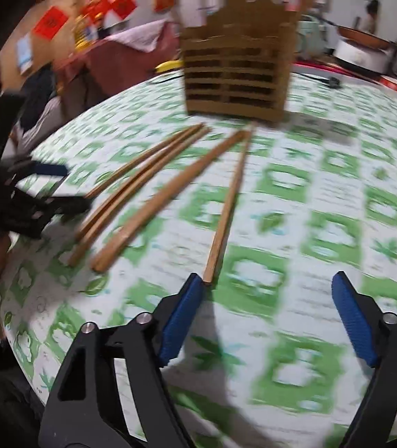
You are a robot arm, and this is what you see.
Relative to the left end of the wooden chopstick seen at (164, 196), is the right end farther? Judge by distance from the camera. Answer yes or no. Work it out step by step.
Ends: right (244, 131); left (94, 271)
Axis, left to right (right, down, forward): [0.61, -0.68, 0.41]
Result: yes
